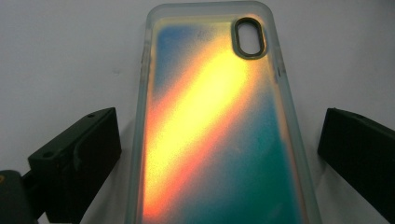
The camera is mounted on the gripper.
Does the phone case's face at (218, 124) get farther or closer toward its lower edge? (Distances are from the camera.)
closer

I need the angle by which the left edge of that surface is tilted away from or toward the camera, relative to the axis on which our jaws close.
0°

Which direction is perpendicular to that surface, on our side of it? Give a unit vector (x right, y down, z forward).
x=0.00, y=-0.41, z=-0.91

